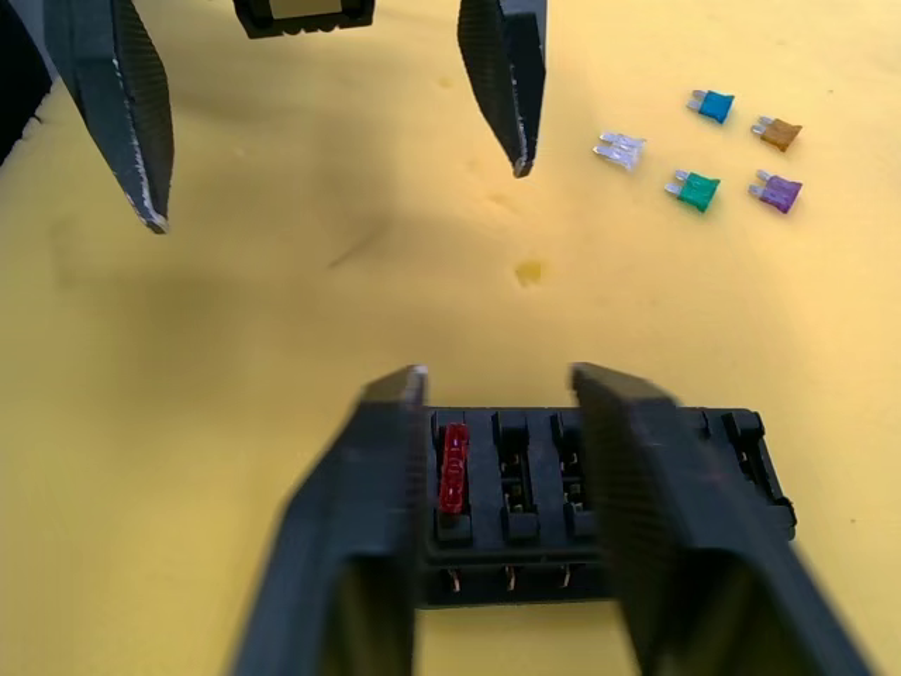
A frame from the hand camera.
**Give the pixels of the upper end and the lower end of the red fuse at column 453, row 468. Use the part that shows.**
column 457, row 424 and column 449, row 514

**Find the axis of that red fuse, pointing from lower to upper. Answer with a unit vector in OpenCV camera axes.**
[0.09, -0.79, 0.61]

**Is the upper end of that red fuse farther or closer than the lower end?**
Farther.

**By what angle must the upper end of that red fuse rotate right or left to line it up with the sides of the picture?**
Turn it 5 degrees left.

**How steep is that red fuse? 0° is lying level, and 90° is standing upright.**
8 degrees.

